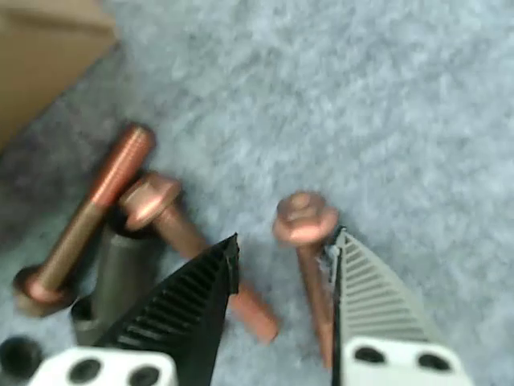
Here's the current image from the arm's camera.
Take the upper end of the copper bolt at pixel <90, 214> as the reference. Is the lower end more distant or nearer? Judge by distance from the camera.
more distant
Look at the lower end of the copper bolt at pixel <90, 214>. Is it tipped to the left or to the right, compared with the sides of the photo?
left
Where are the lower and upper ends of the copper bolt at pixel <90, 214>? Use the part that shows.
<27, 314> and <145, 127>
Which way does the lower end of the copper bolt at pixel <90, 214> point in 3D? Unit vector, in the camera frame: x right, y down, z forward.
[-0.59, 0.77, 0.25]
